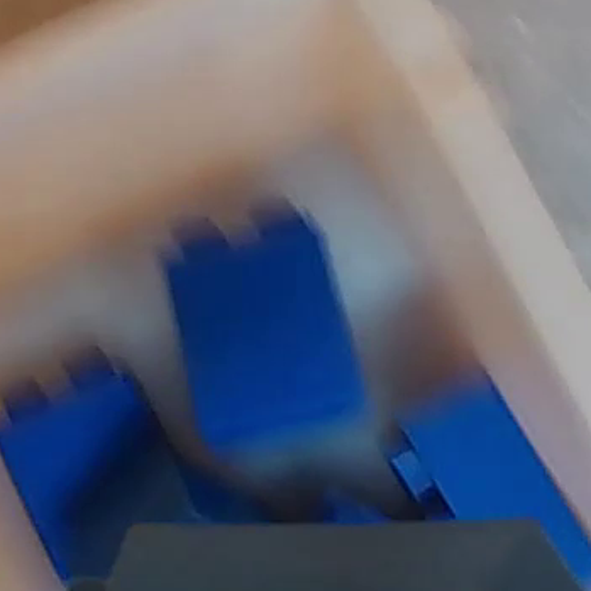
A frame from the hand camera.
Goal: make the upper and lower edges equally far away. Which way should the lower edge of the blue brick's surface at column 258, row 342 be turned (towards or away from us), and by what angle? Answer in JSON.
{"turn": "away", "degrees": 8}
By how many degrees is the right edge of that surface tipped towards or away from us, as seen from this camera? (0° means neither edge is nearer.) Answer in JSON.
{"direction": "towards", "degrees": 4}
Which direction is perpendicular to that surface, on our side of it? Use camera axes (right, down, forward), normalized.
[-0.04, -0.18, -0.98]
